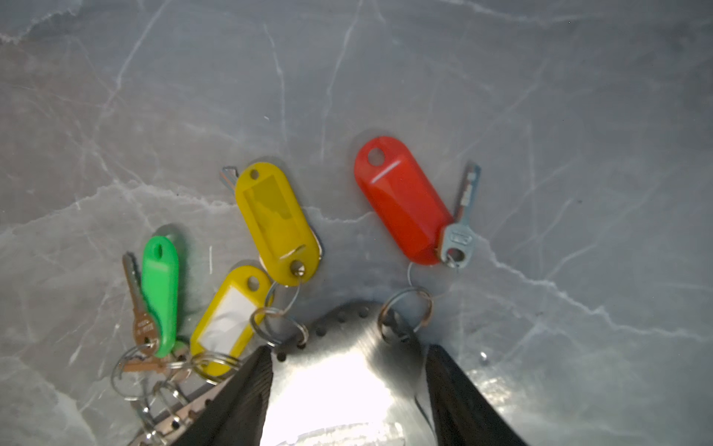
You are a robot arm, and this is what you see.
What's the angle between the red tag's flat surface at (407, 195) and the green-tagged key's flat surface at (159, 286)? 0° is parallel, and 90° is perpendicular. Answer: 17°
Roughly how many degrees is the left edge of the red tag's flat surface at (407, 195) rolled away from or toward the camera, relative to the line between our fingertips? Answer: 0°
